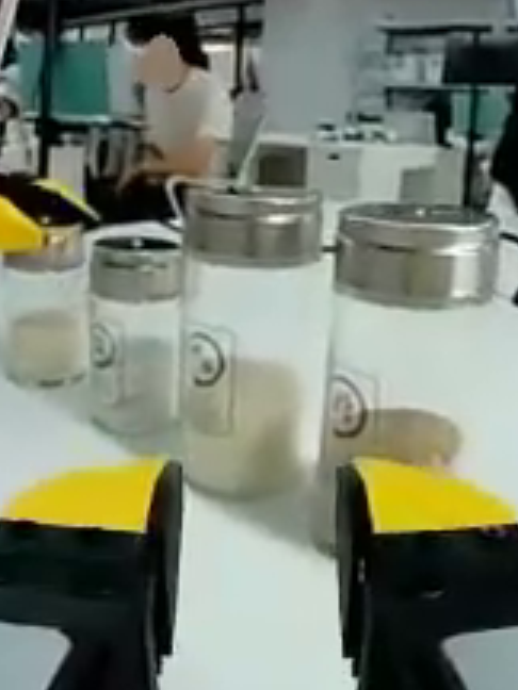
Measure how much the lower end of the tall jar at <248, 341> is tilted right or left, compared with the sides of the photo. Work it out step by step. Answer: Ends: lower <238, 494>; upper <258, 187>
Result: Left by 4°
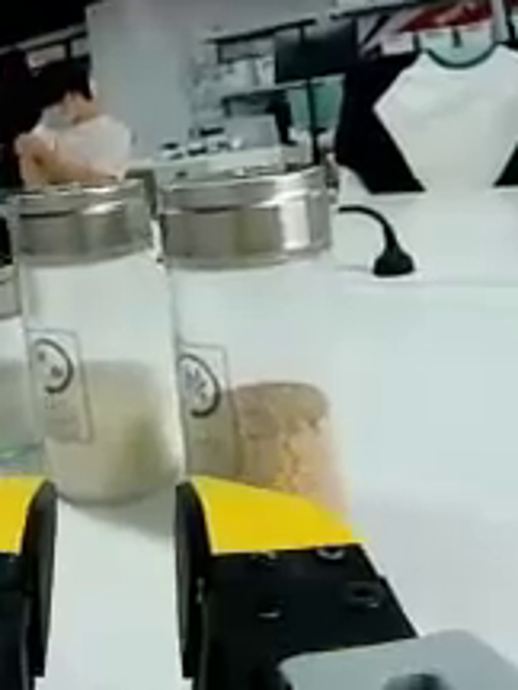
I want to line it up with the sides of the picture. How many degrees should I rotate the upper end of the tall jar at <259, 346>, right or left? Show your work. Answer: Ends: upper <241, 174>; lower <272, 517>
Result: Turn it right by 5°
